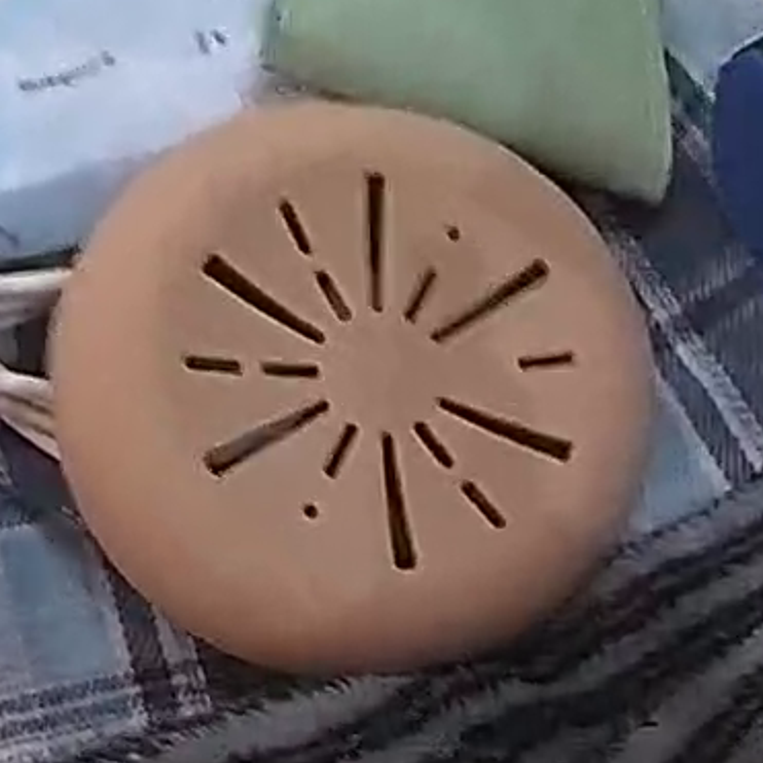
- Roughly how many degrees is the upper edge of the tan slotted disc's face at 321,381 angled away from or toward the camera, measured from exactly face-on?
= away by 18 degrees
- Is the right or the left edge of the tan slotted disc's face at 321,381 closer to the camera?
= left
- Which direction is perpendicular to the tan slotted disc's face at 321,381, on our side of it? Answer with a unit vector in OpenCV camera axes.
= x=0.36, y=-0.29, z=-0.89
